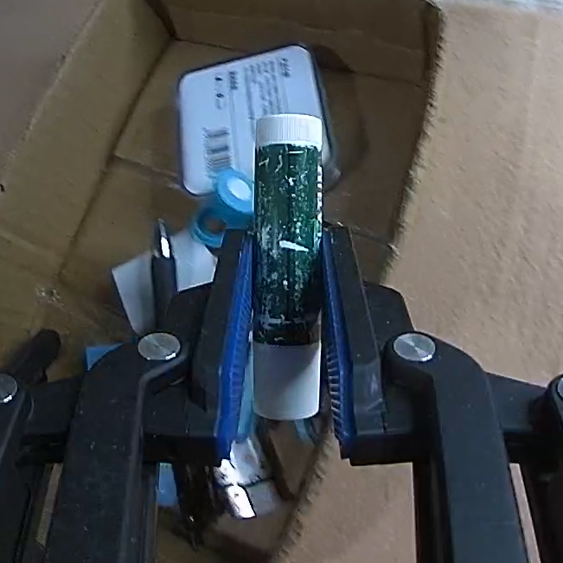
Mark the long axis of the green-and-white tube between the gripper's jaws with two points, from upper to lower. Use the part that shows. (289, 114) and (285, 420)
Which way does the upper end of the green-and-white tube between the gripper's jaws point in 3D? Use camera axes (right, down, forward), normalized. (0.01, -0.99, -0.12)
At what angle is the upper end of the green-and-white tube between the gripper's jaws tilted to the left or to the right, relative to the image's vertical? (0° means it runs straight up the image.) right by 1 degree
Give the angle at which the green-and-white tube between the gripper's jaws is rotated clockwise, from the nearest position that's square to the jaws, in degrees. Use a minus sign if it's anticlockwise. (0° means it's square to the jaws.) 1
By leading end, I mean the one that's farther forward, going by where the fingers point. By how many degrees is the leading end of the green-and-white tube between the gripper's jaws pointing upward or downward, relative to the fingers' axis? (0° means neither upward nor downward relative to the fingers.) up by 64 degrees
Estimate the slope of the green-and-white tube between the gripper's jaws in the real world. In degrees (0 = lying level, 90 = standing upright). 17 degrees
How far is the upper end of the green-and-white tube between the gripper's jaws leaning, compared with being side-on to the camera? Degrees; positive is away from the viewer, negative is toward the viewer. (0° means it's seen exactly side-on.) -6
